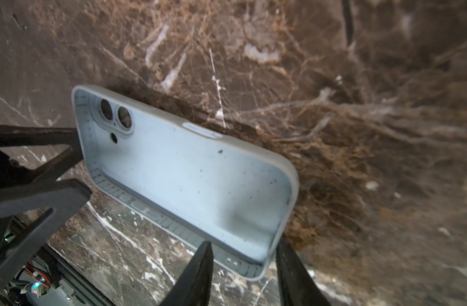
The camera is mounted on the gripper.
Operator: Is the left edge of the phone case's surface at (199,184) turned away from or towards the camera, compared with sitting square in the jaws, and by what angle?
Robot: 23 degrees away.
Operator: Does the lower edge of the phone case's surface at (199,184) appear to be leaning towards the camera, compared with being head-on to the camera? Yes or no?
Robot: No.
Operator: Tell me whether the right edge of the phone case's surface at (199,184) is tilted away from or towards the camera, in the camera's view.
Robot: Towards.
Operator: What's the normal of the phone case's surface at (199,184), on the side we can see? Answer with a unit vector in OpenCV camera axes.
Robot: [-0.43, 0.33, -0.84]
